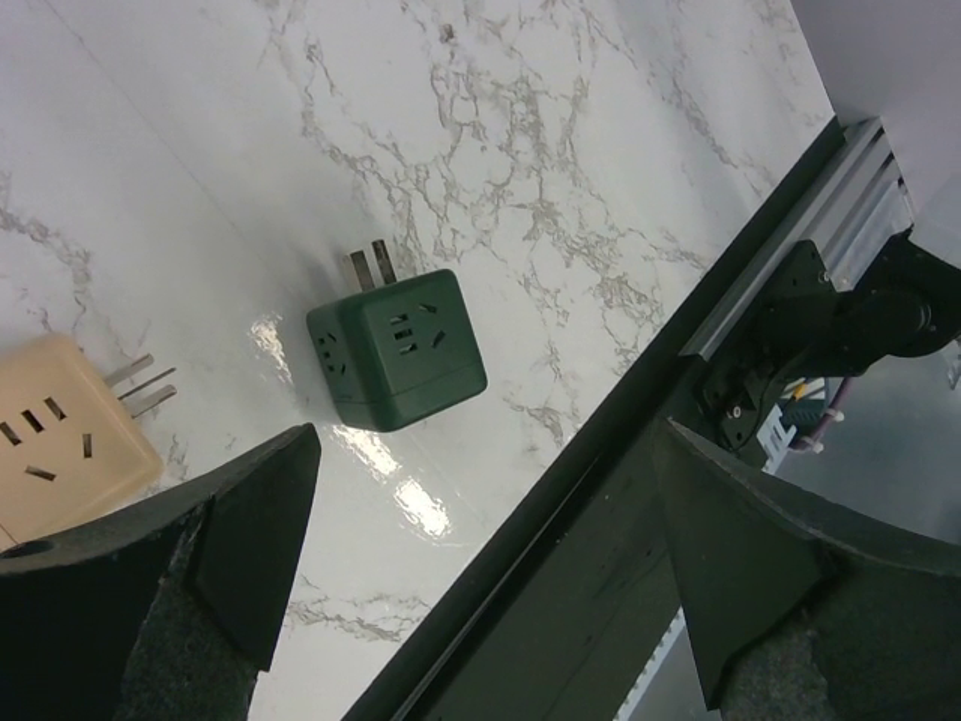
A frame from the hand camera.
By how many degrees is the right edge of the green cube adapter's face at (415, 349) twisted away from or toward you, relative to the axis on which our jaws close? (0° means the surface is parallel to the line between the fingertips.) Away by 34°
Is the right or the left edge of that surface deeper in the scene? Right
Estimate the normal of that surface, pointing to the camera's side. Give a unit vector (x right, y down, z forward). [0.54, -0.04, -0.84]
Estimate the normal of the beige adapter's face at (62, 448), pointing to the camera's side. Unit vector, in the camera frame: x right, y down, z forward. [0.56, -0.05, -0.83]
